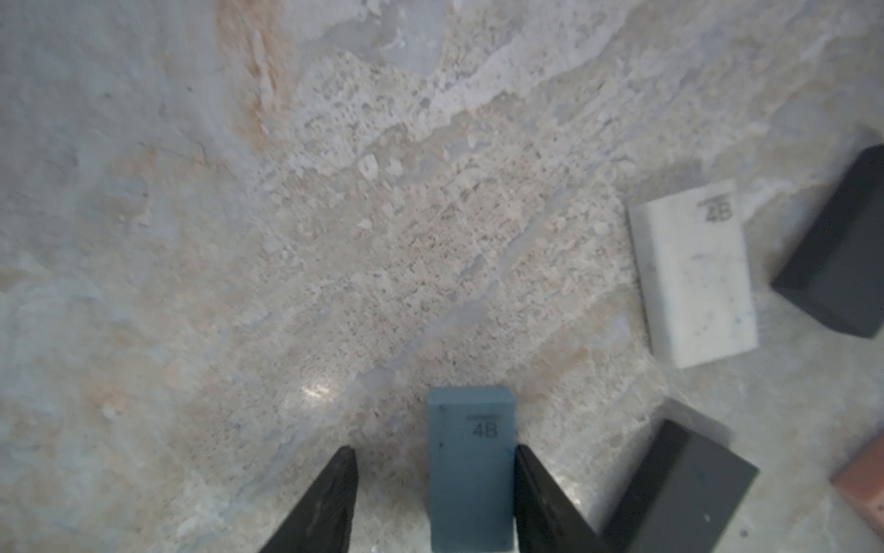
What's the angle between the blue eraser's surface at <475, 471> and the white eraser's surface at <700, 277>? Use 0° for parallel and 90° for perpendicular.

4 degrees

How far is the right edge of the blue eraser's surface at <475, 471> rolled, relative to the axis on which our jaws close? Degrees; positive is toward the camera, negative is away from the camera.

3

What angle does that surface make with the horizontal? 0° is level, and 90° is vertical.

5 degrees

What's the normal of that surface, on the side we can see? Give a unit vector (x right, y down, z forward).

[-0.04, 0.01, -1.00]

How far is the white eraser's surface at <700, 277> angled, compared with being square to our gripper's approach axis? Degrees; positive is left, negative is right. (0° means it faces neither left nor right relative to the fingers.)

2

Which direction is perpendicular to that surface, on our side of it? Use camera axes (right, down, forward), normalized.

[-0.01, 0.08, -1.00]

